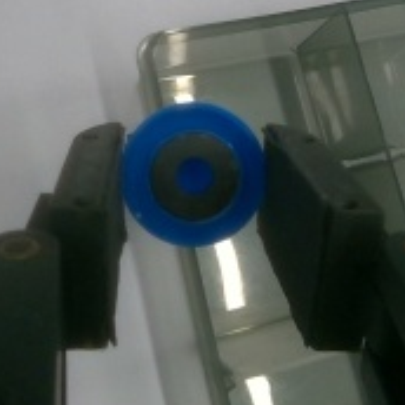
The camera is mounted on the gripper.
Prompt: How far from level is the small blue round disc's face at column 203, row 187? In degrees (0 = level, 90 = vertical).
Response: 28°

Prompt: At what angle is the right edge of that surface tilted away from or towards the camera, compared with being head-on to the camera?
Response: towards by 1°

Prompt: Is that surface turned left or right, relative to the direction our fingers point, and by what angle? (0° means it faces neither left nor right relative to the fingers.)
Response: left by 7°

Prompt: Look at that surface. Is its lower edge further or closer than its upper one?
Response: further

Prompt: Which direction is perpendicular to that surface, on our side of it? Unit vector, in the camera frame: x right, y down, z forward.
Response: (-0.02, 0.37, -0.93)

